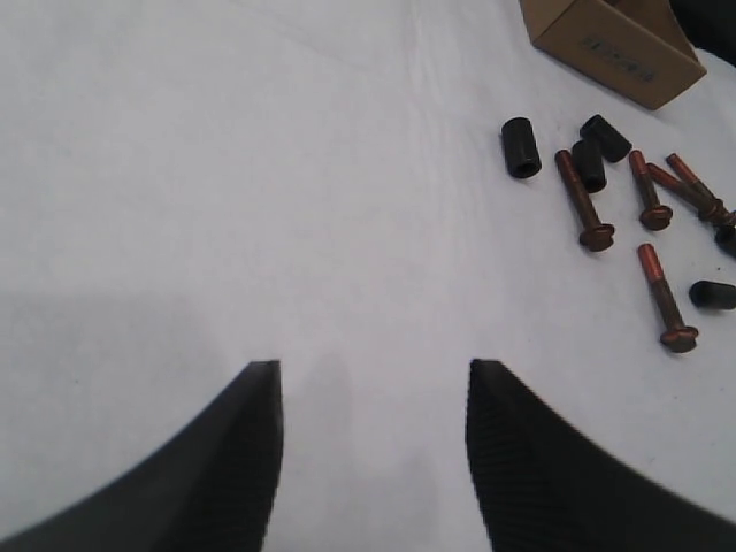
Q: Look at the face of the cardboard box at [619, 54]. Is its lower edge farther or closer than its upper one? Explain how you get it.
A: Normal (right, down, forward): [0.02, 0.87, -0.49]
Result: farther
